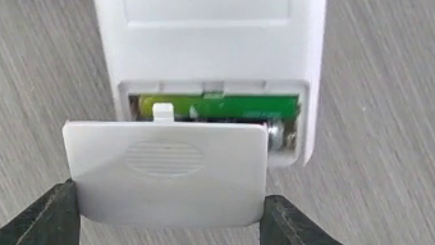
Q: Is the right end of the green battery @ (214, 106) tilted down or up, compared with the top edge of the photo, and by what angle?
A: 3 degrees down
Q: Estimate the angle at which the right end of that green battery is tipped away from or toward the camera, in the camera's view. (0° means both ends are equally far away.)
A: 3 degrees away
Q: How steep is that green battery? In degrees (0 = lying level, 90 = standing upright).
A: 9 degrees
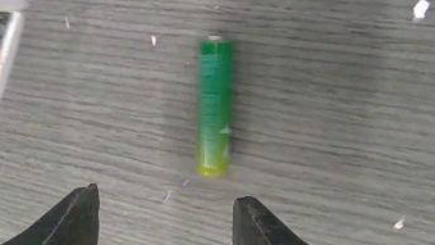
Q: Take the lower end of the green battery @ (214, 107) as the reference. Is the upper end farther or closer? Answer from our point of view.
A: closer
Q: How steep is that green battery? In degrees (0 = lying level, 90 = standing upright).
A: 0 degrees
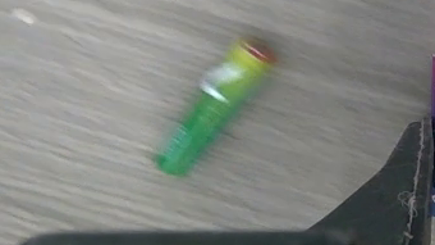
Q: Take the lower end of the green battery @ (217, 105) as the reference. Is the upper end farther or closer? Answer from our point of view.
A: closer
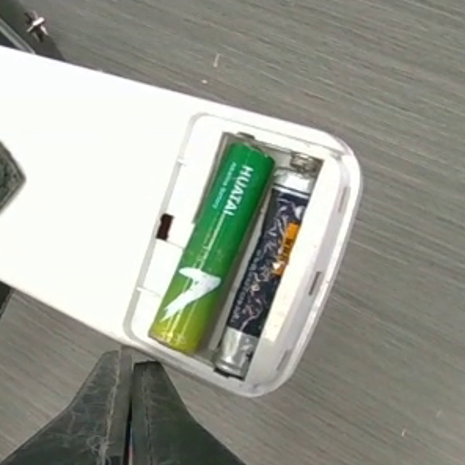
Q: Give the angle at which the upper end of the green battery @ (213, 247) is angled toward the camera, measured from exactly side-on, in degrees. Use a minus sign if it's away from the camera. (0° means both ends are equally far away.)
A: 3
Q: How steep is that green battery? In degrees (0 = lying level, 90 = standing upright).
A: 14 degrees
